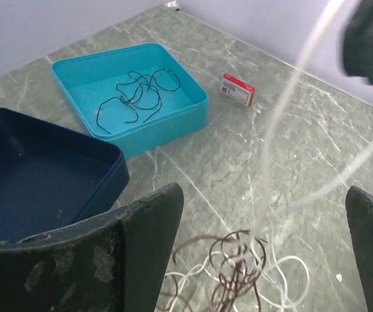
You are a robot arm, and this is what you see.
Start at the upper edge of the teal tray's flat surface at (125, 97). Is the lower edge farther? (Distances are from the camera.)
No
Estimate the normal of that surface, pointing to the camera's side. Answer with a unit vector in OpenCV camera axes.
x=0.01, y=-0.59, z=-0.81
